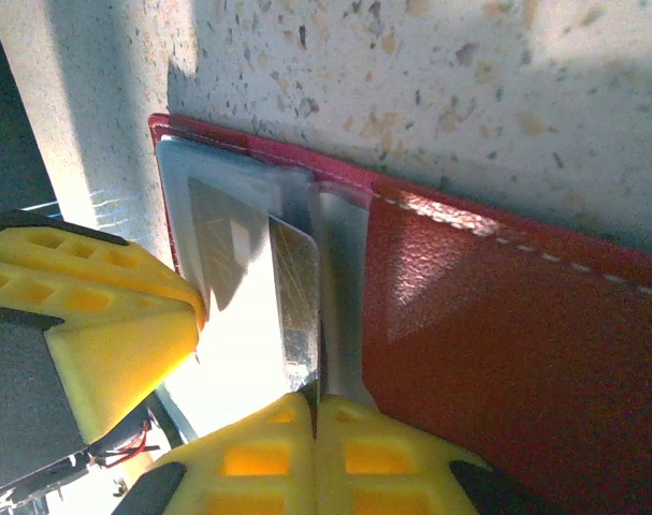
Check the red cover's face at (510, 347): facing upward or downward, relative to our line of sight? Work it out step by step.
Normal (right, down, forward): (-0.72, 0.30, -0.62)
Result: downward
